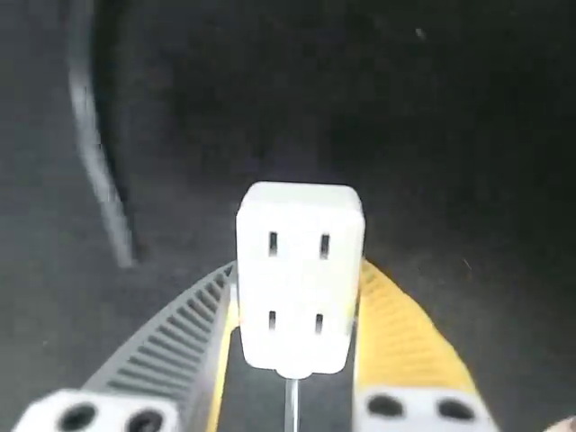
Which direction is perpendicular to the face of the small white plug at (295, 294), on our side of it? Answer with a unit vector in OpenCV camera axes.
(-0.06, 0.43, -0.90)
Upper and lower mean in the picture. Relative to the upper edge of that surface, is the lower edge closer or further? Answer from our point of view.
Further
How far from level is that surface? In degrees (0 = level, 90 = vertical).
5 deg
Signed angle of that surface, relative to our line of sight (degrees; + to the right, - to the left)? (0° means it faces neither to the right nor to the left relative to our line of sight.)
-3
